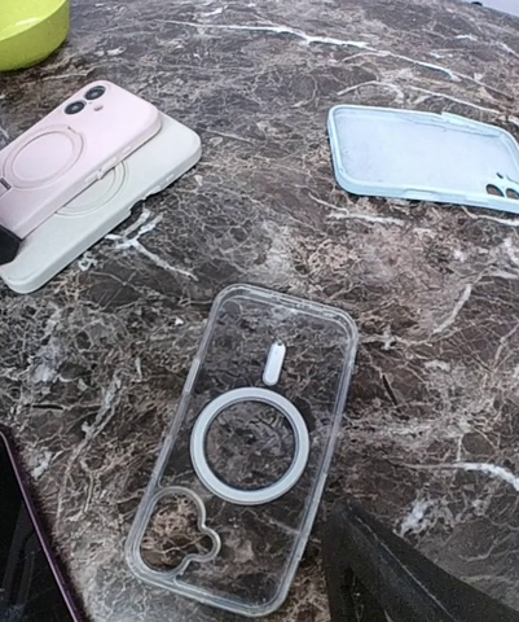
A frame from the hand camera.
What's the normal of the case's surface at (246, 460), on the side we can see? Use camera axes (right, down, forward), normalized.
x=0.05, y=-0.41, z=-0.91
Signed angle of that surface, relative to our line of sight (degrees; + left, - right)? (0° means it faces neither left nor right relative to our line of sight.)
-2
